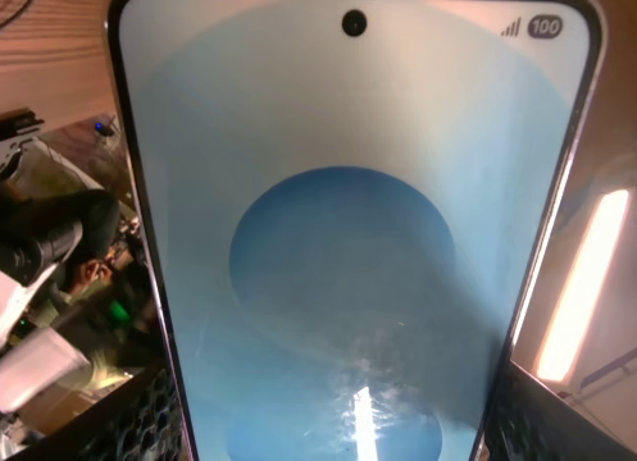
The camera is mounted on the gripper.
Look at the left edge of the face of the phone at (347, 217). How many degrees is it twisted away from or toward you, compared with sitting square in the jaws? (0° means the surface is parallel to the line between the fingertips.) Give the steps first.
Normal (right, down, forward): (-0.06, 0.40, -0.92)
Line between the fingertips: (1.00, 0.01, -0.04)
Result: 1° away.
